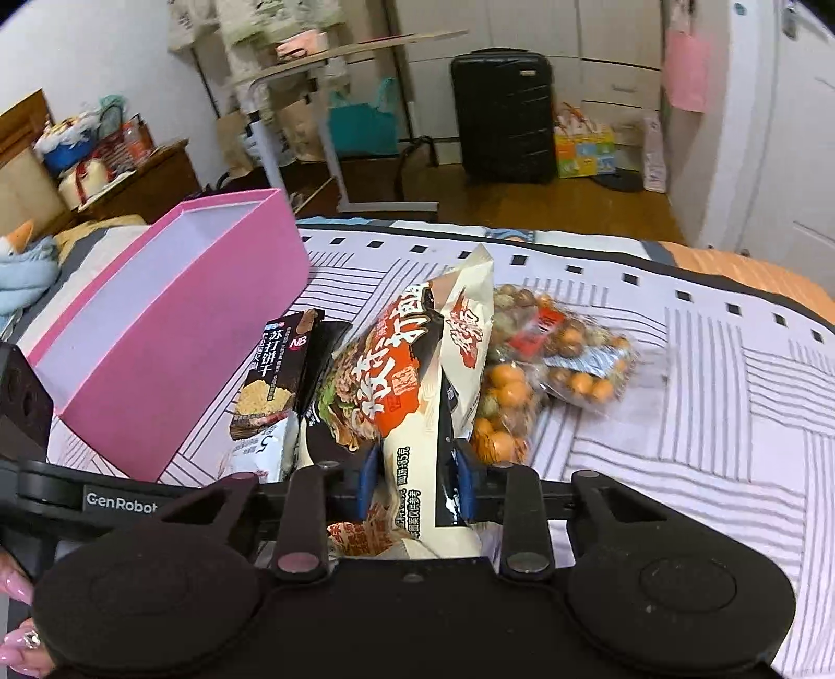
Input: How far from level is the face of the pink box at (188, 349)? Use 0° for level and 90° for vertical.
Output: 90 deg.
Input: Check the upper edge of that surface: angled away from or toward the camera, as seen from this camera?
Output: Toward.
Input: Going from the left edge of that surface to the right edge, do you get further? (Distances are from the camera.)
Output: Yes.
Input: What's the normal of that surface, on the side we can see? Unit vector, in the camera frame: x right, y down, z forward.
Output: x=0.90, y=0.18, z=-0.40
